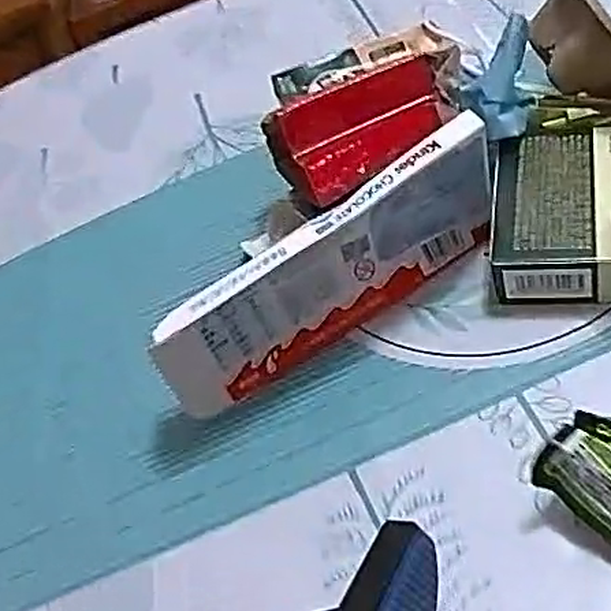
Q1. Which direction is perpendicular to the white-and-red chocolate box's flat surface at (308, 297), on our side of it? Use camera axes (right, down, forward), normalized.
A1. x=0.43, y=0.53, z=-0.73

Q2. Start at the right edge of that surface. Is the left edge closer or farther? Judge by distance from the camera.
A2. closer

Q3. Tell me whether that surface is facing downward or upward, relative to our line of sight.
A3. down

